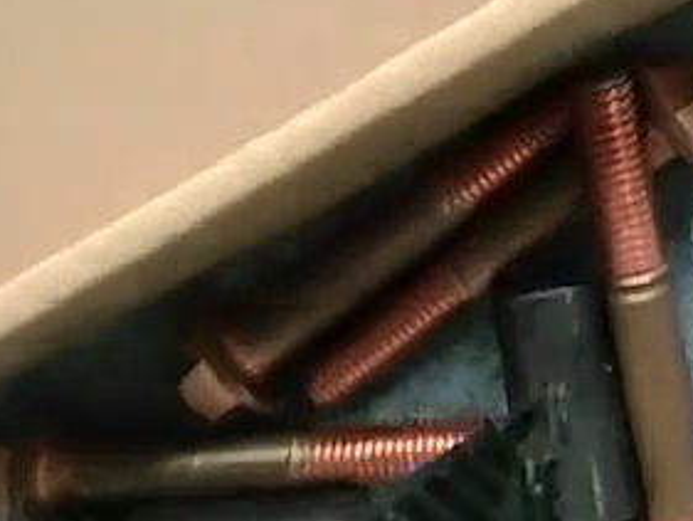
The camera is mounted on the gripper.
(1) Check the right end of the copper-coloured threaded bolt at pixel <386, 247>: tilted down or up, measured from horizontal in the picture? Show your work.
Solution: Ends: right <571, 101>; left <187, 402>
Result: up
